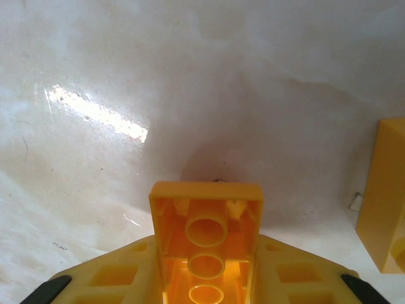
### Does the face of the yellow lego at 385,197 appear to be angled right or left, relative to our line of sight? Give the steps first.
Normal (right, down, forward): (-0.99, 0.07, 0.10)
Result: Left.

